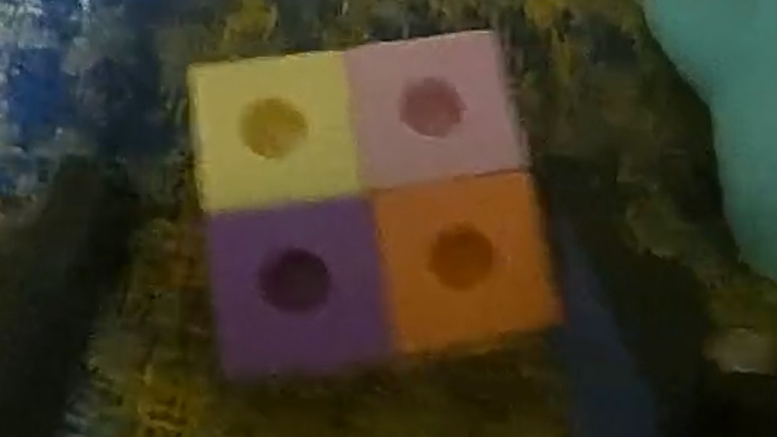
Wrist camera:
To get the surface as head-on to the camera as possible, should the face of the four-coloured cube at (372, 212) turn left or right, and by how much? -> turn it left by 1°
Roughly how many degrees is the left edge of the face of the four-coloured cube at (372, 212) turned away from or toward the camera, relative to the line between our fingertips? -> away from the camera by 3°
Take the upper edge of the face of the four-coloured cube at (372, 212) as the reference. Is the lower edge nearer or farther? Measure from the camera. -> nearer
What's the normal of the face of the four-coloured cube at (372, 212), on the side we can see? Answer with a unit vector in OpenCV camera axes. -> x=0.03, y=-0.24, z=-0.97
